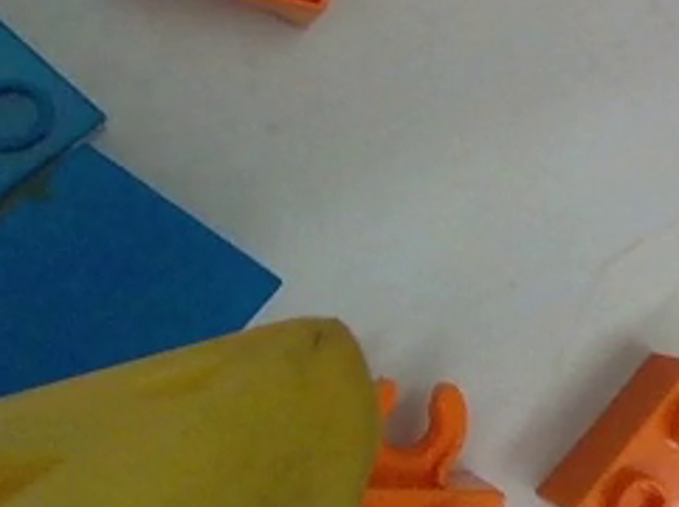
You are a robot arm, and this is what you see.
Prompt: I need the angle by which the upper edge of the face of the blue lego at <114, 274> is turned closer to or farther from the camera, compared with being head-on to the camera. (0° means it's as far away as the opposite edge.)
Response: closer by 1 degree

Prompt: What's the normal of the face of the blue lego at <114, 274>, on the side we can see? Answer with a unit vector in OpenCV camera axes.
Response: x=0.16, y=0.01, z=-0.99

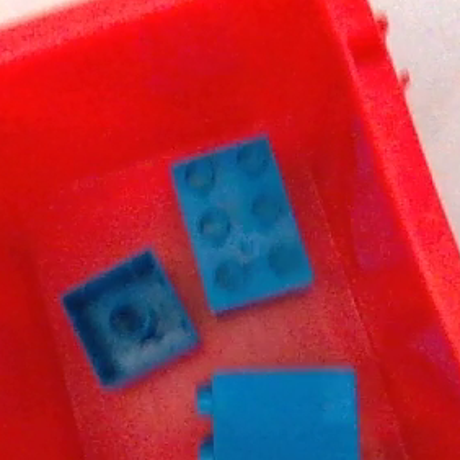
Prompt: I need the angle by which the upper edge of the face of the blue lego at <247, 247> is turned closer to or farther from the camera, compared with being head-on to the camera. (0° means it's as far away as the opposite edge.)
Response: farther by 10 degrees

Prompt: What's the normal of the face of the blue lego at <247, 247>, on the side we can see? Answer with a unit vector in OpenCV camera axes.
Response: x=-0.05, y=-0.20, z=-0.98

